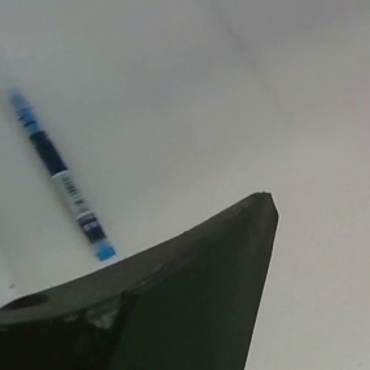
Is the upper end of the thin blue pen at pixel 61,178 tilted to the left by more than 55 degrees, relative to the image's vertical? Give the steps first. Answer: Ends: upper 10,92; lower 109,258
Result: no
